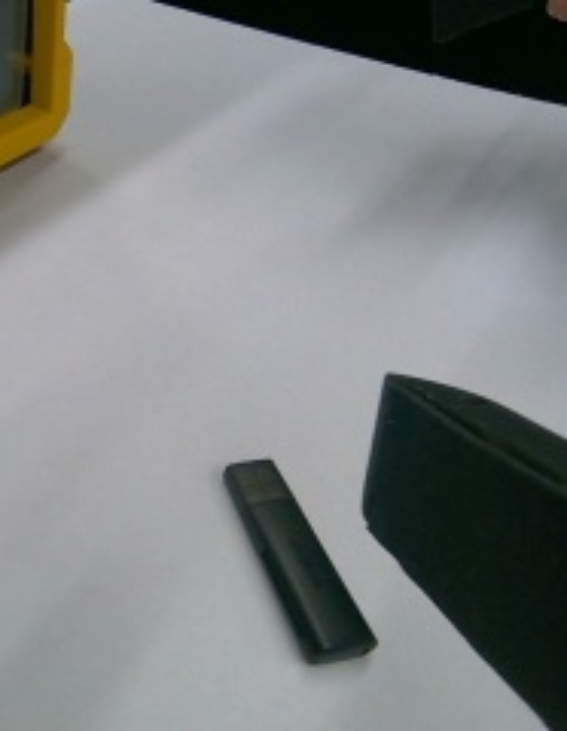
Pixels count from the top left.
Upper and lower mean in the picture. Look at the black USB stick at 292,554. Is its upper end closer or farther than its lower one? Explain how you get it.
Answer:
Ends: upper 244,459; lower 346,660
Axis, lower to upper (right, down, forward): [-0.41, -0.68, 0.61]
Result: Farther.
